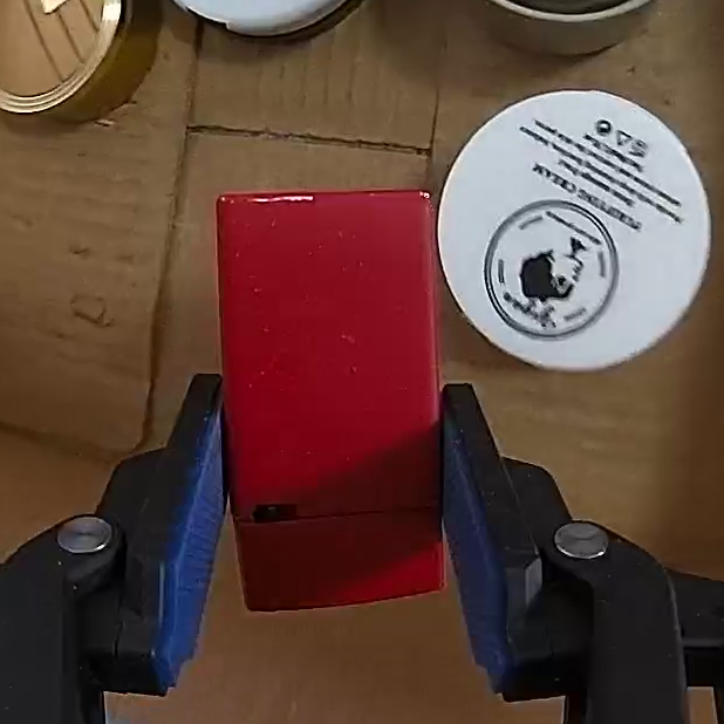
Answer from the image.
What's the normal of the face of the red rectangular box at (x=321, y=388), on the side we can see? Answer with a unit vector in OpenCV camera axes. (0.11, 0.18, -0.98)
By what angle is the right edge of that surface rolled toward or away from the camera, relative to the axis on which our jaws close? Away by 3 degrees
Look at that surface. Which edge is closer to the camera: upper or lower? Upper
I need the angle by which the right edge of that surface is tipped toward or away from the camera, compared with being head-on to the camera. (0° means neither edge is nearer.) Away by 3 degrees
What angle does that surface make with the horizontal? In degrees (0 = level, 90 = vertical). 18 degrees
